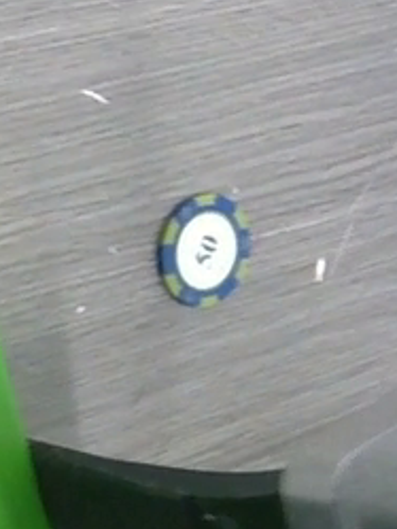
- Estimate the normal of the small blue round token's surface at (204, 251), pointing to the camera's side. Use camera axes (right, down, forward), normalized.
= [0.71, 0.04, -0.70]
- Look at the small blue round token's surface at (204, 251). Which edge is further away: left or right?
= the right edge
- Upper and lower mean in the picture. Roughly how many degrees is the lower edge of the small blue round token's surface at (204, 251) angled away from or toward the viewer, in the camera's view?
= 2° away from the viewer
